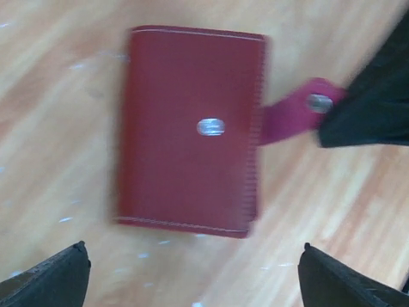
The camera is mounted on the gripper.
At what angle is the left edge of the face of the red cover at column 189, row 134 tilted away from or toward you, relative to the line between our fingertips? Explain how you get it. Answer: Normal (right, down, forward): [-0.04, -0.22, -0.97]
Line between the fingertips: [1.00, 0.02, 0.03]
Result: Away by 4°.
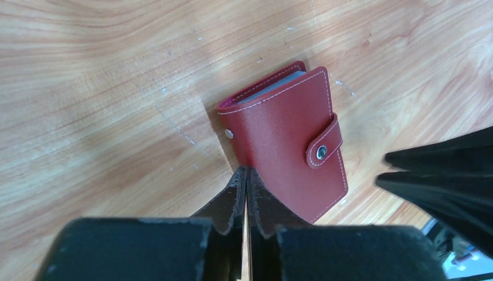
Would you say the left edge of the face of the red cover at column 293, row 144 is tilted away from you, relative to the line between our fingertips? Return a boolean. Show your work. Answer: Normal (right, down, forward): [0.51, 0.19, -0.84]
Line between the fingertips: [1.00, 0.01, 0.00]
Result: False
